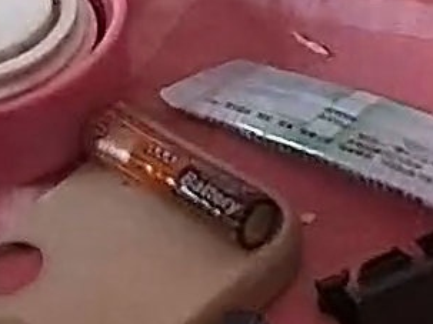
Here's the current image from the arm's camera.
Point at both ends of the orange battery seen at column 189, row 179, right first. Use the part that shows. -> column 282, row 231 and column 97, row 126
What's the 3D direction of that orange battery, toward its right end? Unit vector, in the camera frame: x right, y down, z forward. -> (0.72, 0.38, -0.58)
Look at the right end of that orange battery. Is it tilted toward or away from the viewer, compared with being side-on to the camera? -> toward
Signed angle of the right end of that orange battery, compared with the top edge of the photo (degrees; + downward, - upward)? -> 30
